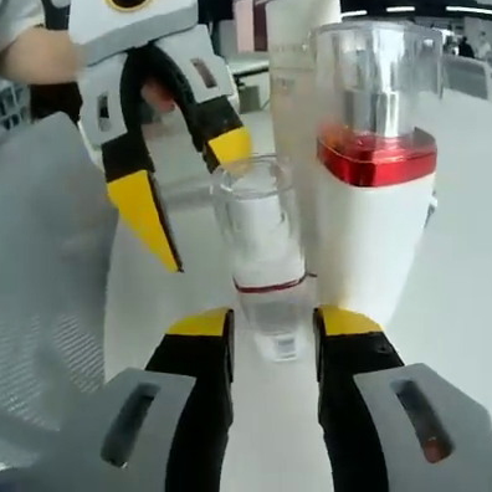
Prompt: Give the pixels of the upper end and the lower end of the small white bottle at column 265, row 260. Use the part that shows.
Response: column 249, row 157 and column 284, row 361

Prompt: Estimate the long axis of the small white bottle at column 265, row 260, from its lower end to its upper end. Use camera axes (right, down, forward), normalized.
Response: [-0.17, -0.85, -0.51]

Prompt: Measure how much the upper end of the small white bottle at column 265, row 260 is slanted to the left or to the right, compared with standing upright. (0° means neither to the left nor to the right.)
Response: 1 degree to the right

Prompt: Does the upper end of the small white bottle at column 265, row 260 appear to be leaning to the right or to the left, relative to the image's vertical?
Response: To the left

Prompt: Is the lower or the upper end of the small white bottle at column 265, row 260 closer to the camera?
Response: The upper end

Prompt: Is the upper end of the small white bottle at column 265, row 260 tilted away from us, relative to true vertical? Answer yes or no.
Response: Yes

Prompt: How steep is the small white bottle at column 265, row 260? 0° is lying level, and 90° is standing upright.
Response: 79 degrees

